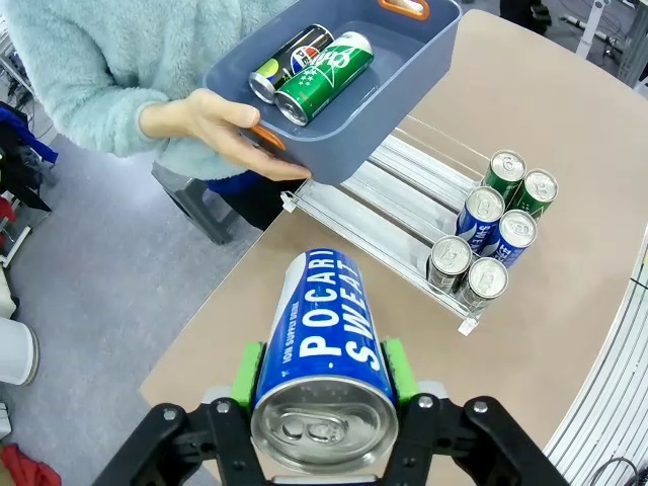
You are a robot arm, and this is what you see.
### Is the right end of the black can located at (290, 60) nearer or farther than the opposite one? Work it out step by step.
Ends: right (326, 28); left (255, 93)
Axis, left to right (right, down, forward): [0.65, -0.76, 0.08]
Result: Farther

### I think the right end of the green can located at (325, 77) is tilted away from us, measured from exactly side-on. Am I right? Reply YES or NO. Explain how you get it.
Ends: right (367, 39); left (285, 116)
Axis, left to right (right, down, forward): [0.63, -0.76, 0.14]
Result: YES

